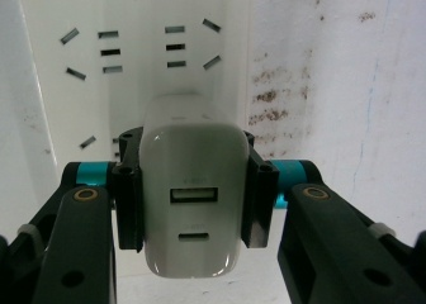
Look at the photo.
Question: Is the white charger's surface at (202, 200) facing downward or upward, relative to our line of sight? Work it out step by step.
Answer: Normal (right, down, forward): (0.22, 0.35, -0.91)
Result: down

